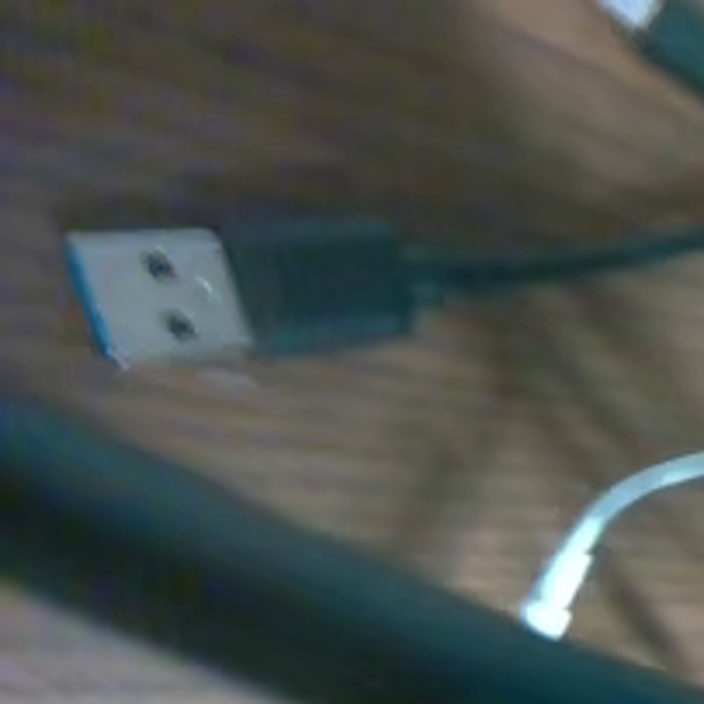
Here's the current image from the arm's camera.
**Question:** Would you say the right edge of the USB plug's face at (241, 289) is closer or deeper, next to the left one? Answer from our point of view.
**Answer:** Deeper.

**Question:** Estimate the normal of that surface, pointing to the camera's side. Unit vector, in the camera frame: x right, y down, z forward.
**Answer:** [0.43, 0.02, -0.90]

